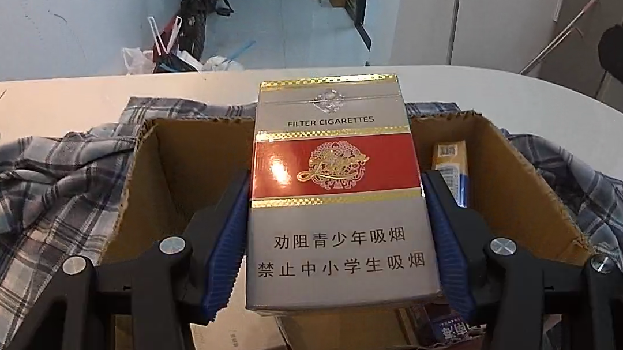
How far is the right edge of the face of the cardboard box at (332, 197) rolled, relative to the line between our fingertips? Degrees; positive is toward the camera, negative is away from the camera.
1

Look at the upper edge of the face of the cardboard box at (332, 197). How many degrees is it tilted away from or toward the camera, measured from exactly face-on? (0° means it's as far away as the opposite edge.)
23° away from the camera

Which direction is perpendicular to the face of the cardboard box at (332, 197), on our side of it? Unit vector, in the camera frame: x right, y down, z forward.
(-0.07, -0.45, -0.89)

